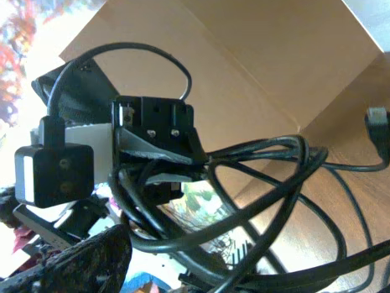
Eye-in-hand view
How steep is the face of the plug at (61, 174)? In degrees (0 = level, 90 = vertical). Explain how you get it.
Normal (right, down, forward): (0.75, 0.01, -0.66)
Up: (-0.75, -0.65, -0.12)
Result: 61°
